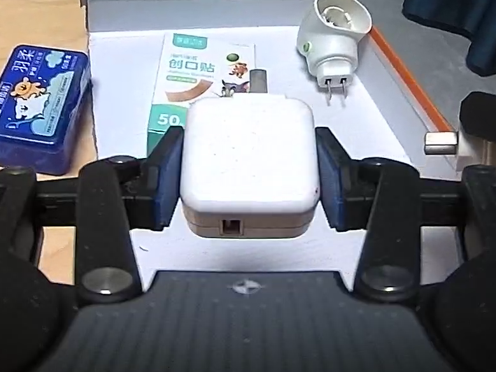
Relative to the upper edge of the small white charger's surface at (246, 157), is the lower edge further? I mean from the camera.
No.

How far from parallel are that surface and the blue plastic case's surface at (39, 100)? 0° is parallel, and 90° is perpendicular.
14°.

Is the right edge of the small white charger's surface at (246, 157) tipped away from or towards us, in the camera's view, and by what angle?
2° towards.

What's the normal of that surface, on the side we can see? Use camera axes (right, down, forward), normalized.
[-0.03, -0.47, -0.88]

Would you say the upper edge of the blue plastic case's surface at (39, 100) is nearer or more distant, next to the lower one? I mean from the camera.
More distant.

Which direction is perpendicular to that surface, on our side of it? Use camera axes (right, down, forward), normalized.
[0.17, -0.56, -0.81]

